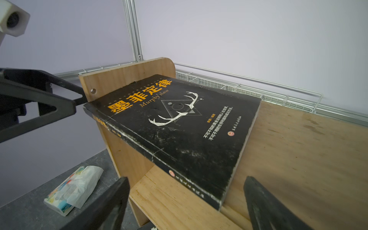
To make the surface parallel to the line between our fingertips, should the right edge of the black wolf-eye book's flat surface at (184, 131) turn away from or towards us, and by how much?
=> Turn it away from us by 1 deg.
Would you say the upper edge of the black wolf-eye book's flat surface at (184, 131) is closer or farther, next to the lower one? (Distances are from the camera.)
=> Farther.
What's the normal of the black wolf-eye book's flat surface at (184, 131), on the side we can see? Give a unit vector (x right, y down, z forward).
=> [-0.03, -0.82, -0.57]
